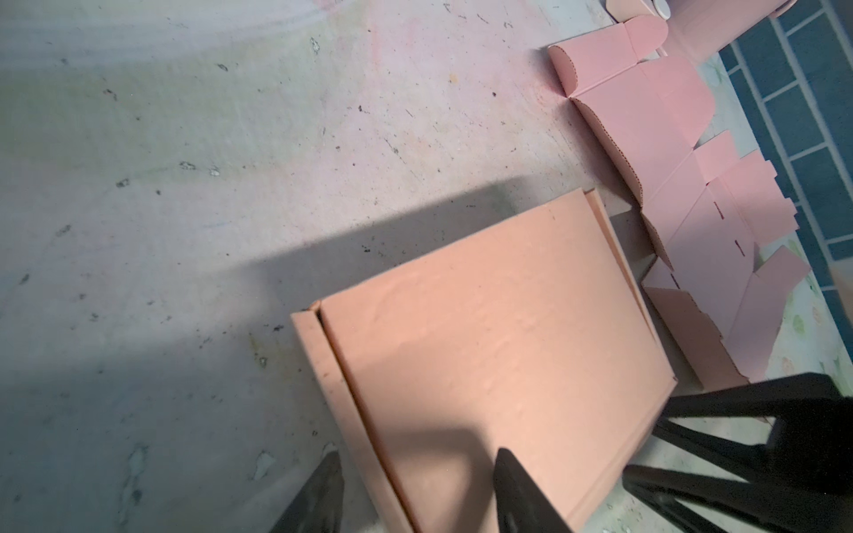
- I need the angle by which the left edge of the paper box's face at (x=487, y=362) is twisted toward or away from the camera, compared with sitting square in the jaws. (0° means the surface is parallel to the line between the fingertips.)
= 26° toward
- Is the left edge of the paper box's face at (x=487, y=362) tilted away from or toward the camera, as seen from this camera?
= toward
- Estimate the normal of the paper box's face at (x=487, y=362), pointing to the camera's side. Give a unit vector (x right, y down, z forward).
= x=0.47, y=-0.30, z=-0.83
